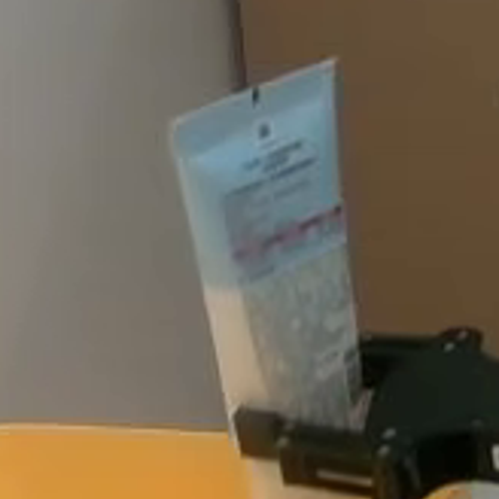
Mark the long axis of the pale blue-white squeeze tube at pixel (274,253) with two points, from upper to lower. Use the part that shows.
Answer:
(253,70) and (295,433)
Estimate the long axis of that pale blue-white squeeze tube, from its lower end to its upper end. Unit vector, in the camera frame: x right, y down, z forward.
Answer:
(-0.12, -0.96, -0.27)
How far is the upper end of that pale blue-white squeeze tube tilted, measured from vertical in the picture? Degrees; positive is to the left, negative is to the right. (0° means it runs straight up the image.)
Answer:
7
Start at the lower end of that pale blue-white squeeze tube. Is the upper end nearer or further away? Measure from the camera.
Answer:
Nearer.
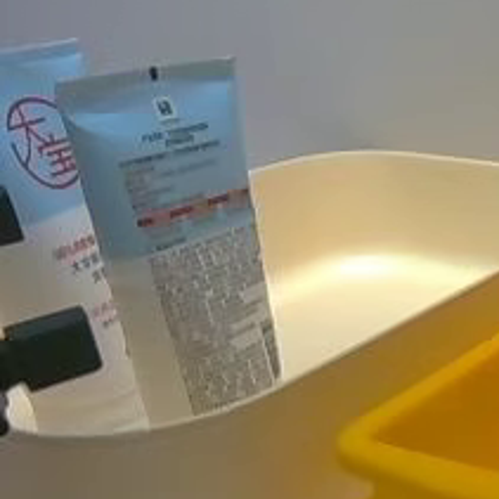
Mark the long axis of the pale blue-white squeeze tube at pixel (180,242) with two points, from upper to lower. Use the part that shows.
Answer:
(138,63) and (220,411)
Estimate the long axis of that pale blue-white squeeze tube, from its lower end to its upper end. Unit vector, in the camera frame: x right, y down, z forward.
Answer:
(-0.16, -0.93, -0.35)
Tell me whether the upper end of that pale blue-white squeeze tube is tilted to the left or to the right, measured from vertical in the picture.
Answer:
To the left.
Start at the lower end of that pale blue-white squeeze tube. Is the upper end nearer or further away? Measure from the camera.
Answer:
Nearer.
